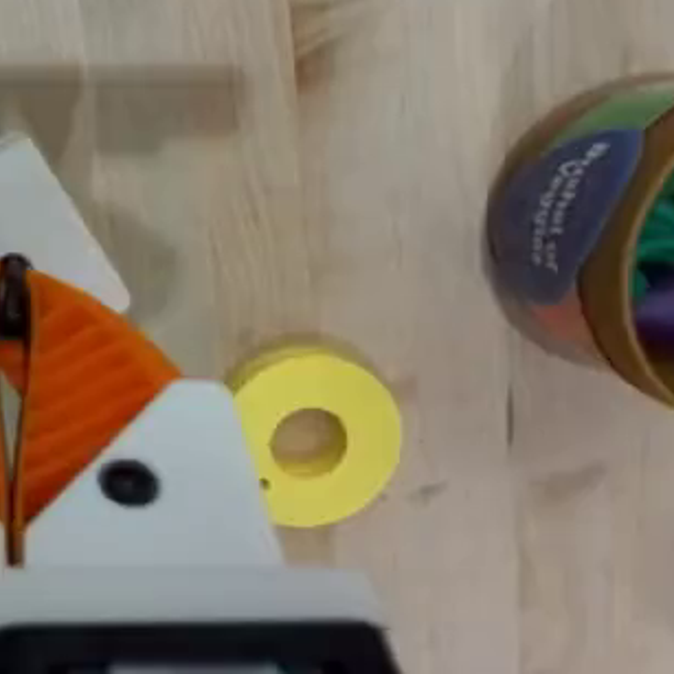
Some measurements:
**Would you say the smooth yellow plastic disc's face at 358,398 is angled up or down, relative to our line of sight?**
Down

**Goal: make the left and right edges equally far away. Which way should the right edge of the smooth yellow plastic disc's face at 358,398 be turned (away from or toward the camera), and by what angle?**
Turn it 25° toward the camera

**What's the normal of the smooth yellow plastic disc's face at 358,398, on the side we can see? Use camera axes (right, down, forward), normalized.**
(0.38, 0.27, -0.88)

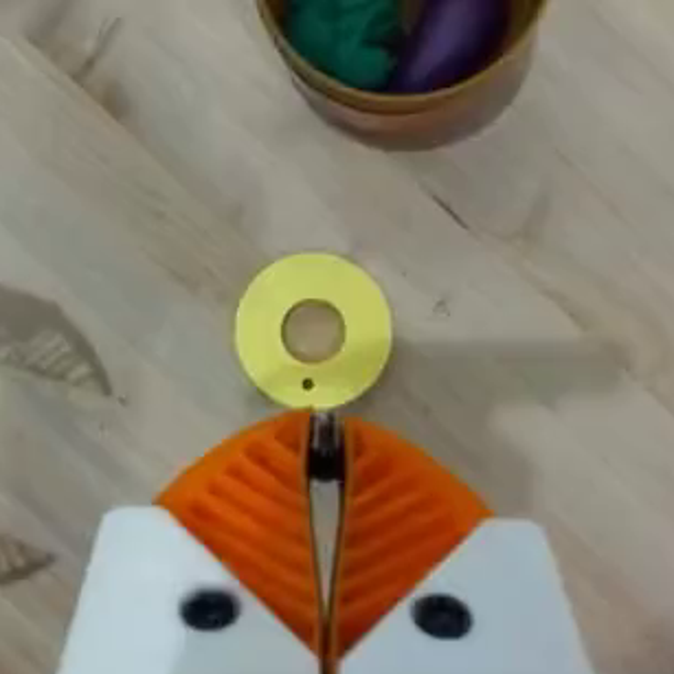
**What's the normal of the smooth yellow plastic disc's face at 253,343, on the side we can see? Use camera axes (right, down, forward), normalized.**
(0.01, 0.00, -1.00)

